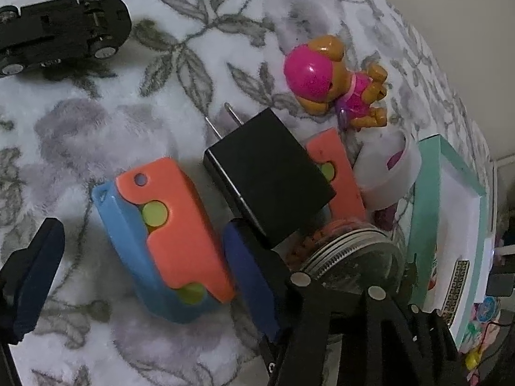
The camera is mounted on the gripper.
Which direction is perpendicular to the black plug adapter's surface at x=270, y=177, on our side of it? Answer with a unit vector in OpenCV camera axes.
x=0.25, y=-0.10, z=-0.96

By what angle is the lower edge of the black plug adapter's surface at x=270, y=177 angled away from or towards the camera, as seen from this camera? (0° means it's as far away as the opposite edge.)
towards by 9°

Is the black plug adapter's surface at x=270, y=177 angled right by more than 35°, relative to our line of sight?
no

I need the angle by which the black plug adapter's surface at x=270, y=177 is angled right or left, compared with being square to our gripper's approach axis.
left by 10°

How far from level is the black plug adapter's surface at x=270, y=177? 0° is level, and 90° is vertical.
16°

